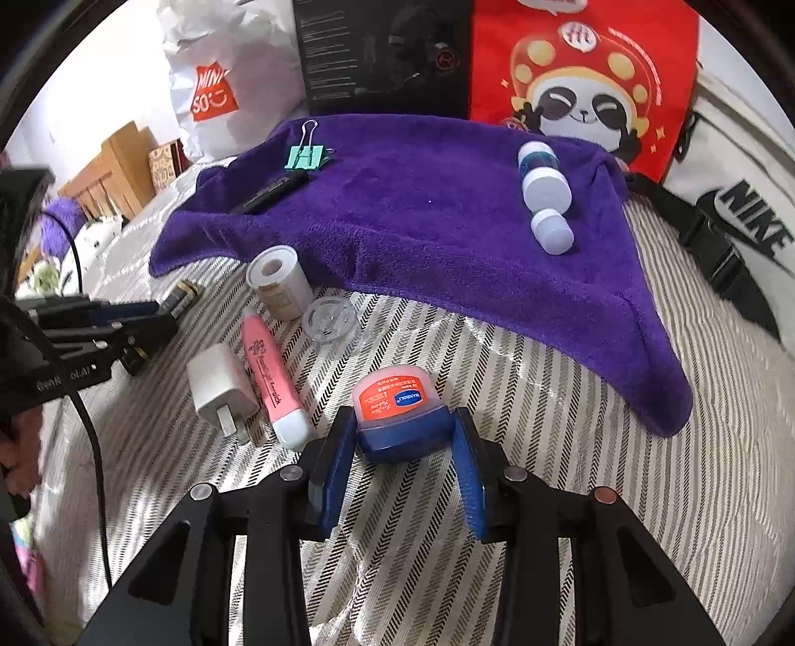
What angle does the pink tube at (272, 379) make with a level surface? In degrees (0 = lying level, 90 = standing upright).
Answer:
1 deg
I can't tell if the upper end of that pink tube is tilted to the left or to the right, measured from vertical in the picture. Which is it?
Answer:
left
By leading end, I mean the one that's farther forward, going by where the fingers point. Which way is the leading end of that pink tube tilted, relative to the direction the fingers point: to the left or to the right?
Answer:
left
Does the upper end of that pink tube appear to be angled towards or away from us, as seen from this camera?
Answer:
away
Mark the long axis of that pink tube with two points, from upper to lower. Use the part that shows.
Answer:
(246, 307) and (304, 448)
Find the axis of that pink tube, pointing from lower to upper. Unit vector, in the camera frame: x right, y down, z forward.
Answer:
[-0.53, -0.66, 0.53]
